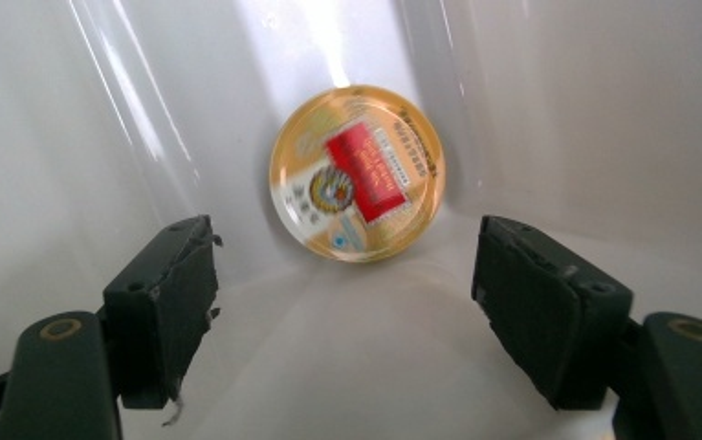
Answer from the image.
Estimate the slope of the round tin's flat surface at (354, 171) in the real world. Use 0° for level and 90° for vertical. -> 4°
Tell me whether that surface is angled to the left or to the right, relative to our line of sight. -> Right
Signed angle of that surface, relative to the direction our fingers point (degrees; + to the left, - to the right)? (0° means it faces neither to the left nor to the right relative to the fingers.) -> -2
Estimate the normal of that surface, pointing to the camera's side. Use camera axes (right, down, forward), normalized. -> x=0.14, y=0.18, z=-0.97
